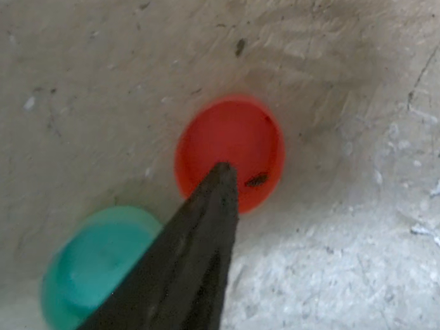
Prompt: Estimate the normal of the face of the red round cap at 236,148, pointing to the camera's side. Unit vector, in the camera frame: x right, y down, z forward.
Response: x=-0.03, y=0.34, z=-0.94

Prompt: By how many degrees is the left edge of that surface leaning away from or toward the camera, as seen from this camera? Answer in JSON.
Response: {"direction": "none", "degrees": 0}

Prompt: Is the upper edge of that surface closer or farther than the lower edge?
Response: Closer.

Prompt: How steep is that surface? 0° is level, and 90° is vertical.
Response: 0°.

